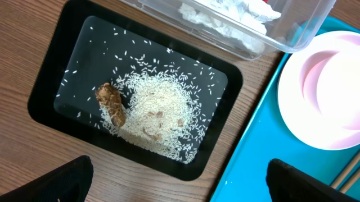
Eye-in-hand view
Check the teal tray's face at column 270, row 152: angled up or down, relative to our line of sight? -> down
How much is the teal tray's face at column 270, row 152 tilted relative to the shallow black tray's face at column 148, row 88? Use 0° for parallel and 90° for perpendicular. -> 0 degrees
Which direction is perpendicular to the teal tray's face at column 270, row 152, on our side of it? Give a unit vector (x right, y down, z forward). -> [0.02, 0.09, -1.00]
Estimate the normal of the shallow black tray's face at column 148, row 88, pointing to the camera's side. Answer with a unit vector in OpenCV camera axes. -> [0.03, 0.09, -1.00]
